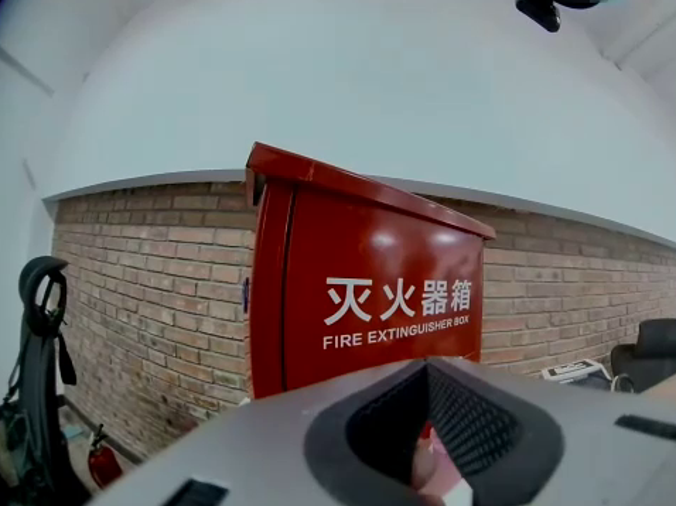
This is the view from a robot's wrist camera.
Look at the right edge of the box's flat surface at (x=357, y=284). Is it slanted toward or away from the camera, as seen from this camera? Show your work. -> Normal (right, down, forward): [0.36, -0.04, -0.93]
Result: away
